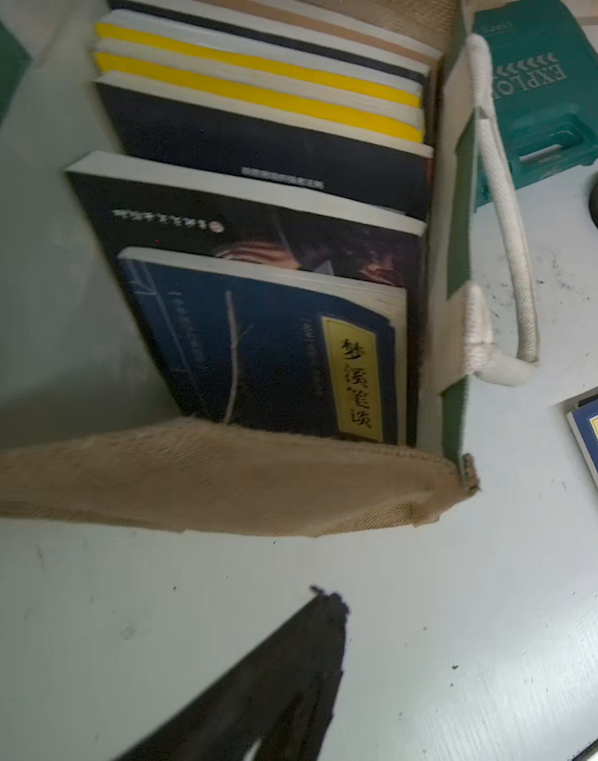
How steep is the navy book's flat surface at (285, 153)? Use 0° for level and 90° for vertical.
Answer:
57°.
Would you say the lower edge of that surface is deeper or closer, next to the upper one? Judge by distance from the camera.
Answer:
Deeper.
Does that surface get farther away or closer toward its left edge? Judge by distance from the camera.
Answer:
Farther away.
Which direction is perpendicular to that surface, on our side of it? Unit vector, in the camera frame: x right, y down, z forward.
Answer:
[-0.26, 0.64, -0.73]
